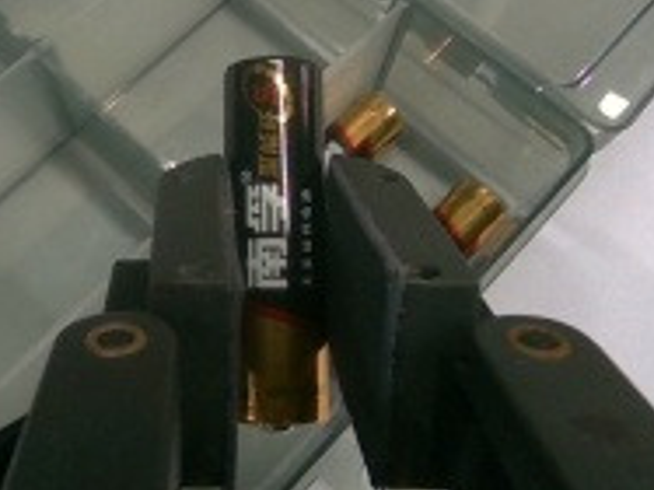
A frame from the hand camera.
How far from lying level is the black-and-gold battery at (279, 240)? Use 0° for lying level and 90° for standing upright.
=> 15 degrees
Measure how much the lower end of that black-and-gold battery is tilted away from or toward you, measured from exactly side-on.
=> 1 degree toward
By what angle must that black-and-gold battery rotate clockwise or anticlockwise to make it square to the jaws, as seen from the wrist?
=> turn it 2 degrees clockwise
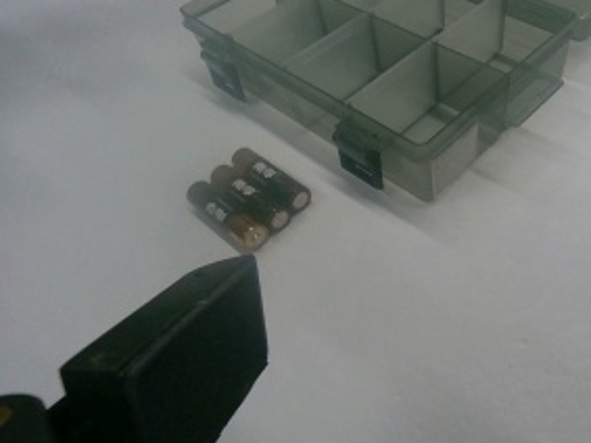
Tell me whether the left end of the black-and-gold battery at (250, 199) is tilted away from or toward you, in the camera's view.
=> away
